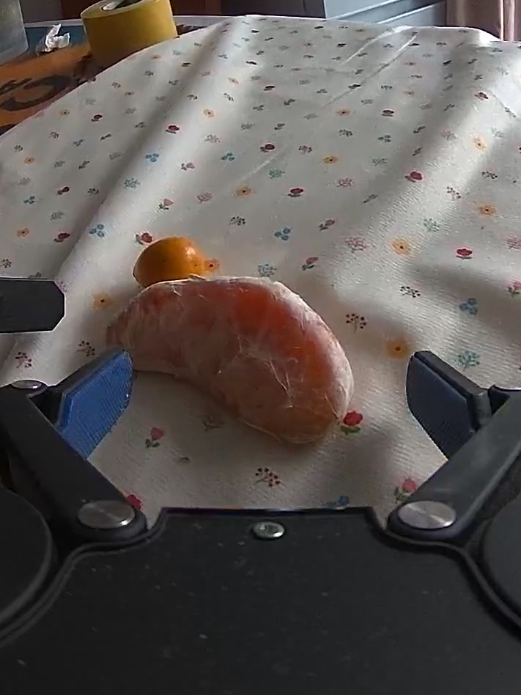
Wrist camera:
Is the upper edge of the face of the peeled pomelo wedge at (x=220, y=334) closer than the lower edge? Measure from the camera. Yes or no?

no

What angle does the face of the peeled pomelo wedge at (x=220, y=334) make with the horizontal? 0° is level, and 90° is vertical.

18°

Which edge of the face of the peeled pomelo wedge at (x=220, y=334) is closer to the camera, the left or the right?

right

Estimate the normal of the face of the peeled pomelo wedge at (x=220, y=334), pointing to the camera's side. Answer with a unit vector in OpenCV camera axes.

(-0.34, -0.38, -0.86)

